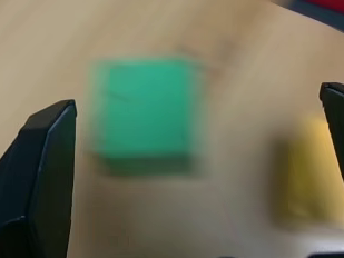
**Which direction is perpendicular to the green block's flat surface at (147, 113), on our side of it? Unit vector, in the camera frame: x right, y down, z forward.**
[-0.09, -0.32, -0.94]

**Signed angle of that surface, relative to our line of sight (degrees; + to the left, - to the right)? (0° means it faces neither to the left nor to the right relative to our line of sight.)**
9

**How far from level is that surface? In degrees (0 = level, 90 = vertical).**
1°

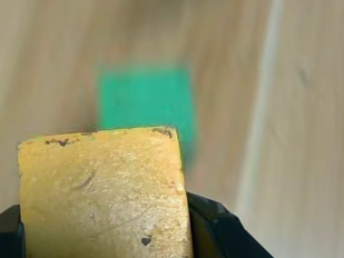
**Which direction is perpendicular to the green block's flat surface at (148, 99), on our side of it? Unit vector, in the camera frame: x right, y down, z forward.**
[0.11, -0.44, -0.89]

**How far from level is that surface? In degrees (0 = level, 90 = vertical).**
2°

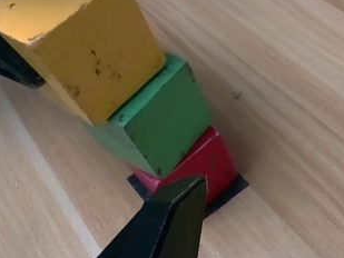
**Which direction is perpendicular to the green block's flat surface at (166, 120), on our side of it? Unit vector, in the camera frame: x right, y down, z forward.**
[0.67, 0.35, -0.65]

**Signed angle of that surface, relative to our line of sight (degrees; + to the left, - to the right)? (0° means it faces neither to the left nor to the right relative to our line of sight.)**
-45

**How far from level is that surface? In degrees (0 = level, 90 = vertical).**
90°

